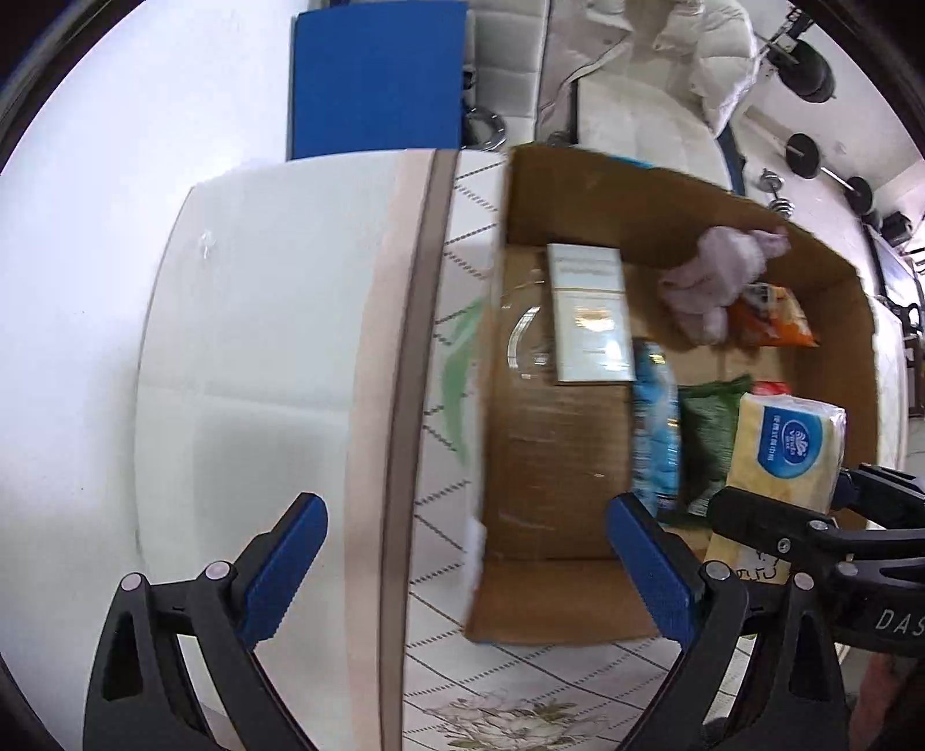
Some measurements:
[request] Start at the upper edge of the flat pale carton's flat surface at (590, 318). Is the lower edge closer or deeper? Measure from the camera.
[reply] Closer
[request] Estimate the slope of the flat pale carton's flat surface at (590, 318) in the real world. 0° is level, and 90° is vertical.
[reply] 2 degrees
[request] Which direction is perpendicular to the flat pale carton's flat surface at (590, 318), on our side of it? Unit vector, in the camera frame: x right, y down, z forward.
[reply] (-0.03, -0.15, -0.99)
